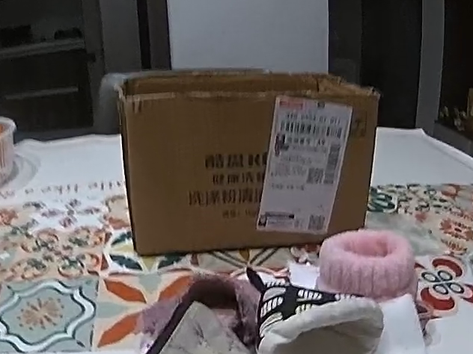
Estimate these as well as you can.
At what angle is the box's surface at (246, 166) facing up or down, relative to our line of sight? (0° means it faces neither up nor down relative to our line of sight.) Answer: 20° down
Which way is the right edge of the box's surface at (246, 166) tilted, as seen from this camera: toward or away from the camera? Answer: Away from the camera
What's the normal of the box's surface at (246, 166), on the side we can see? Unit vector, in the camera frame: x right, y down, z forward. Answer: [0.20, 0.35, -0.91]
